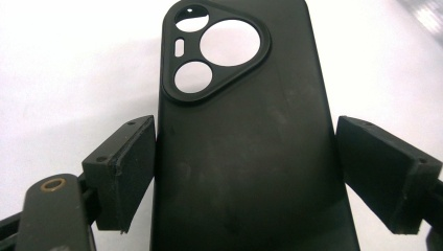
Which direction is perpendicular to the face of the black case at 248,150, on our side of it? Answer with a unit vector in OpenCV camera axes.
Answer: (-0.06, -0.29, -0.96)
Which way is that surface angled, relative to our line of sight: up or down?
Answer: Up
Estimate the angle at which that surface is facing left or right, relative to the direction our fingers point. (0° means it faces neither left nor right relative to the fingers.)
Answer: Left by 4 deg
